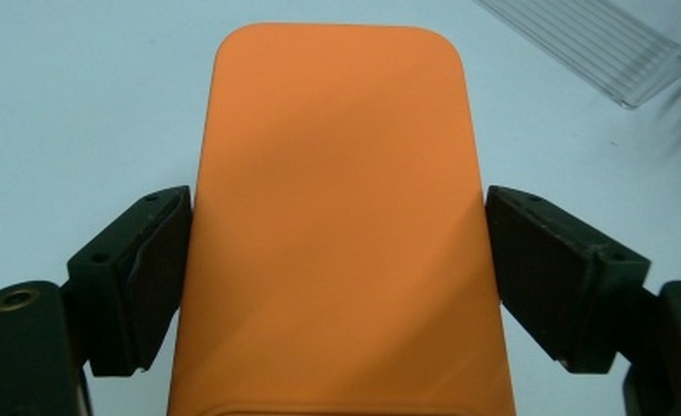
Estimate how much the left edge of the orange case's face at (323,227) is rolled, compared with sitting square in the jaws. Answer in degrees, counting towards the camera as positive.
2
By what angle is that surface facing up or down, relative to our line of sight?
16 degrees up
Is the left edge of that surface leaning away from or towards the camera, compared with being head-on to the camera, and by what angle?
3 degrees towards the camera
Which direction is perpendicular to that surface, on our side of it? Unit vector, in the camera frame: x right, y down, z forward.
x=0.10, y=-0.33, z=-0.94
